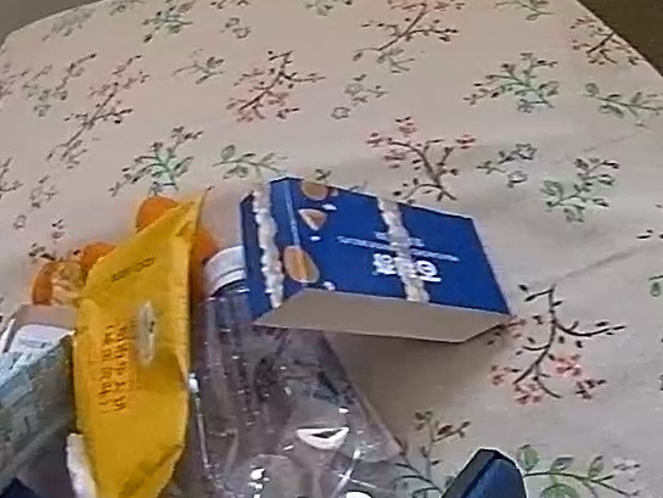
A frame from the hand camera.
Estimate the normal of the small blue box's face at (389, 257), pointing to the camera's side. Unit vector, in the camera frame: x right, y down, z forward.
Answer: [0.36, -0.69, -0.63]
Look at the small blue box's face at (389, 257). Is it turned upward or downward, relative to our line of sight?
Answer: Upward.
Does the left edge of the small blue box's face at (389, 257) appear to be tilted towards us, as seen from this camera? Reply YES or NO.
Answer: YES
